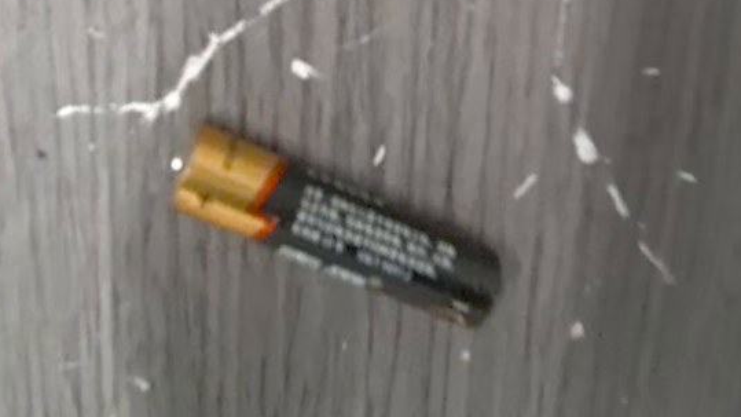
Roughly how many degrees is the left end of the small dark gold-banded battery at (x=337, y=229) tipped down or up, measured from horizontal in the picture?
24 degrees up
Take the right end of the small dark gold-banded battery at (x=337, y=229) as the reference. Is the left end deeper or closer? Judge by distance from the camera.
Closer
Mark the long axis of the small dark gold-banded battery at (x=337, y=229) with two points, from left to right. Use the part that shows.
(x=183, y=162) and (x=495, y=298)
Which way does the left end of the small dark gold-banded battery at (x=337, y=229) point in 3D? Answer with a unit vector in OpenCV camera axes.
x=-0.87, y=-0.35, z=-0.35
